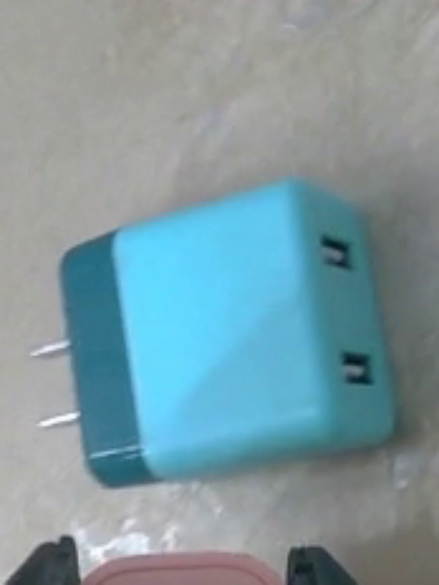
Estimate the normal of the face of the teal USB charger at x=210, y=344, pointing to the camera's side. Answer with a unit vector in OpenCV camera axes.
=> [-0.46, -0.12, -0.88]
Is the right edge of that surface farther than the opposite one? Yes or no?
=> no
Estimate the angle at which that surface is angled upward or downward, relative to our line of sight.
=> 5° up
